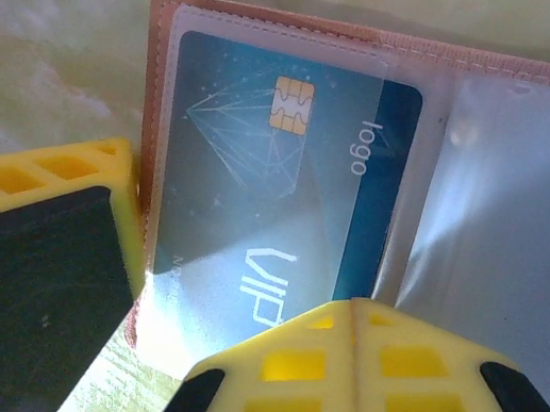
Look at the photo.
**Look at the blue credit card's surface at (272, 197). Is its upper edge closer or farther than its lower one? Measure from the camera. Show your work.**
Normal (right, down, forward): (-0.49, 0.26, -0.83)
Result: closer

